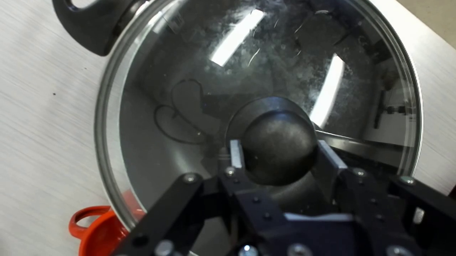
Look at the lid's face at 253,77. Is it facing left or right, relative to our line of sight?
Right.

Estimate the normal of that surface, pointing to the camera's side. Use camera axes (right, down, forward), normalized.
(0.09, 0.06, -0.99)

